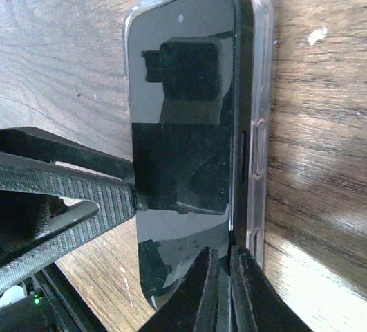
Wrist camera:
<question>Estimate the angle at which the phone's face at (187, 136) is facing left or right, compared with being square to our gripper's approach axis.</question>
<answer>43 deg left.</answer>
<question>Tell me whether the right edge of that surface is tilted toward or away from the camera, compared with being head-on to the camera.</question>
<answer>Toward.</answer>
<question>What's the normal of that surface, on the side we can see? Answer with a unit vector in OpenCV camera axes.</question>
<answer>x=-0.77, y=0.14, z=-0.62</answer>
